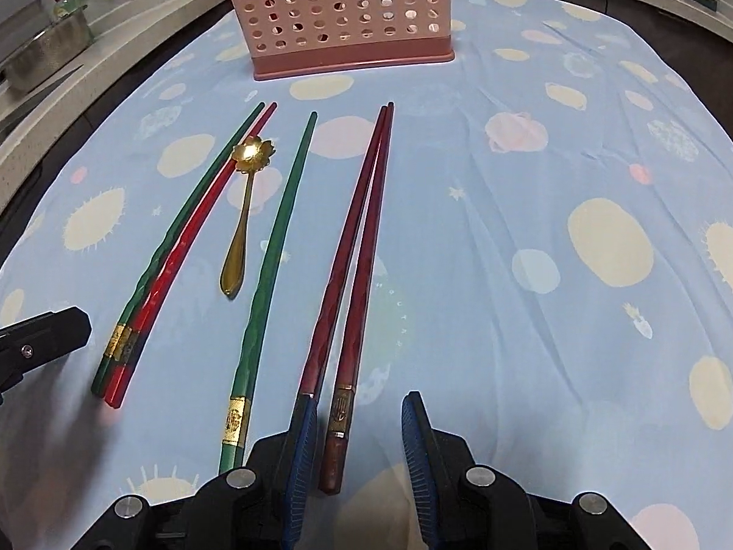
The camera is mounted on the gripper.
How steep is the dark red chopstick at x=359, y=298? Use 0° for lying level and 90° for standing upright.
1 deg
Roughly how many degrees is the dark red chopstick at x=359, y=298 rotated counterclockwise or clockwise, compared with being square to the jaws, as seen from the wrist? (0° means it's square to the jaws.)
11 deg clockwise
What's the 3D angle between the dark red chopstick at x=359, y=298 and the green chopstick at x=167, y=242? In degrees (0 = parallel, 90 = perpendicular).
6 deg
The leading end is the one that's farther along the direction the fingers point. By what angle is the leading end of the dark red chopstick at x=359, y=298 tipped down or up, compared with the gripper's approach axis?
47 deg up
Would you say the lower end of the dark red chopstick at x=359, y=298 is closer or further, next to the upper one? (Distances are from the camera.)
closer
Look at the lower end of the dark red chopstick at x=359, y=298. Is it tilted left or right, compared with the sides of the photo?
left
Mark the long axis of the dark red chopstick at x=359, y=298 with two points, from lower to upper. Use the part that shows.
x=328, y=494 and x=391, y=102
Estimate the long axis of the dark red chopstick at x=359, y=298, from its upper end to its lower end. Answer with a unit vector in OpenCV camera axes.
(-0.13, 0.82, -0.56)
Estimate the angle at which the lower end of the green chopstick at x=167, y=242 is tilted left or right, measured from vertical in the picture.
30 deg left
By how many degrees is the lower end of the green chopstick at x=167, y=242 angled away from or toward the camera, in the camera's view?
31 deg toward
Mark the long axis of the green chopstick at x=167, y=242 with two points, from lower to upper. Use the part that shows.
x=94, y=394 and x=264, y=103
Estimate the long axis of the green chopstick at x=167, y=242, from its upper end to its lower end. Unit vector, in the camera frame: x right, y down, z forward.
(-0.23, 0.81, -0.54)
